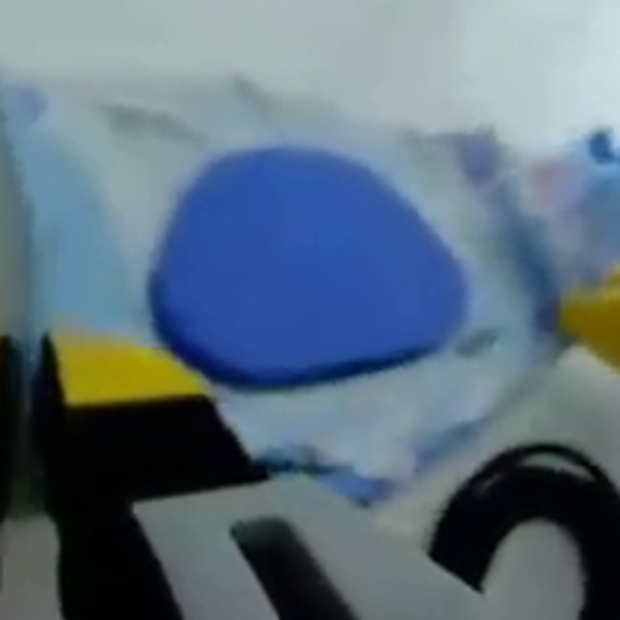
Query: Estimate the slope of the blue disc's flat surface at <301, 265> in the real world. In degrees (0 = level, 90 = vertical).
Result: 2 deg
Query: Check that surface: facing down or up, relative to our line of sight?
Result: up
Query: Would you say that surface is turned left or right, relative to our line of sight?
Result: right
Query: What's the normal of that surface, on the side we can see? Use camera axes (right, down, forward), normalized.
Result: [0.57, -0.39, -0.72]
